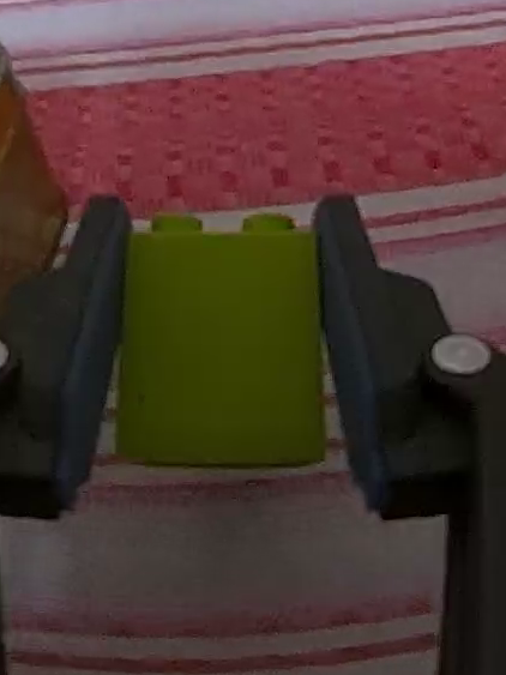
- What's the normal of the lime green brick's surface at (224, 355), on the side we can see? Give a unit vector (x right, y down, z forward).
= (-0.03, -0.13, -0.99)
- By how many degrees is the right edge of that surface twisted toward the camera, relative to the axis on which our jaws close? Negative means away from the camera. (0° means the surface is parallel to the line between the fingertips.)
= 5
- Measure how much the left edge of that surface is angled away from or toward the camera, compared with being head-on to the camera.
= Away from the camera by 4°.
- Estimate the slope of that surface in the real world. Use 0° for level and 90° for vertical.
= 19°.
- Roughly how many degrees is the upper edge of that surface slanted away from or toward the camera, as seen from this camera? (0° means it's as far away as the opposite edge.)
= Away from the camera by 6°.
